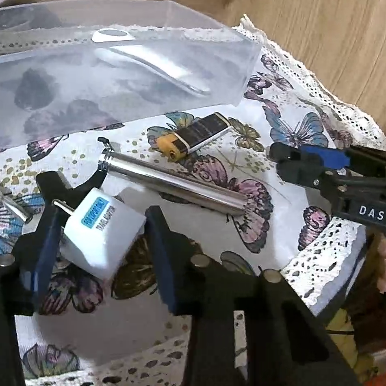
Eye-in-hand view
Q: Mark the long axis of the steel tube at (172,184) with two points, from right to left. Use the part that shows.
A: (245,209) and (99,158)
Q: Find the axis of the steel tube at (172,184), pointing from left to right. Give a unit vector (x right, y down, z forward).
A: (0.94, 0.33, 0.12)
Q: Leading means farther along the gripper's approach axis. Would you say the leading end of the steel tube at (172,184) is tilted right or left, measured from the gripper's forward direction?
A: left
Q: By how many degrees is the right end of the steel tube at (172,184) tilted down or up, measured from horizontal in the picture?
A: 19 degrees down
